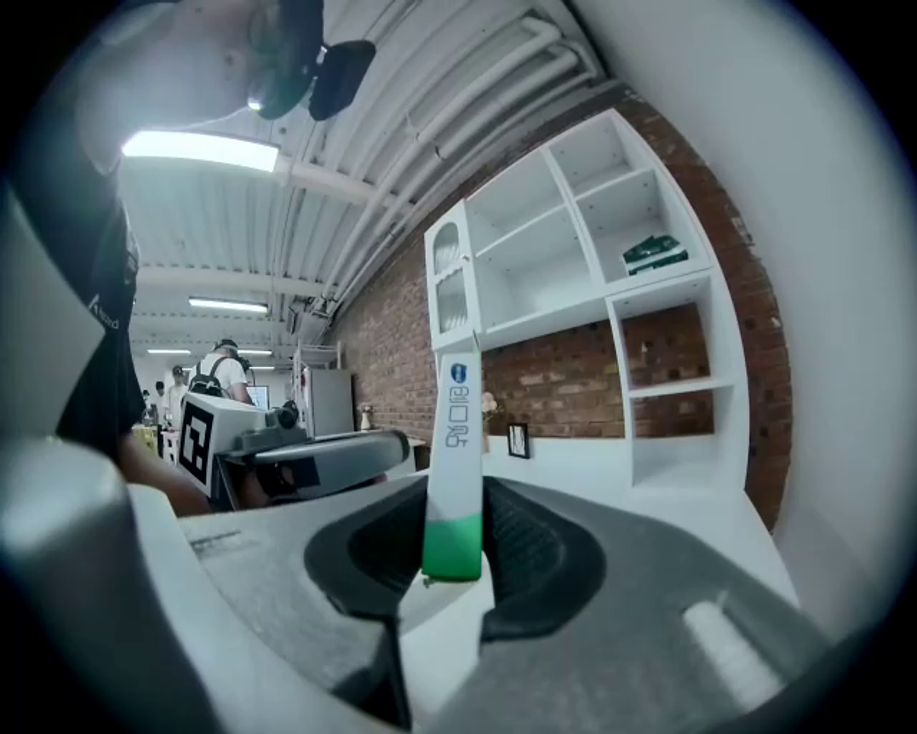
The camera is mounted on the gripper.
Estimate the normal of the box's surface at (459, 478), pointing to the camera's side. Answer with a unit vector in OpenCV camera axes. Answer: x=-0.07, y=-0.66, z=-0.75
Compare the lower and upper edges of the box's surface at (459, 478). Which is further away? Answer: upper
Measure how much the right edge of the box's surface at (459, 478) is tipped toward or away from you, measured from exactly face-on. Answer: 4° toward
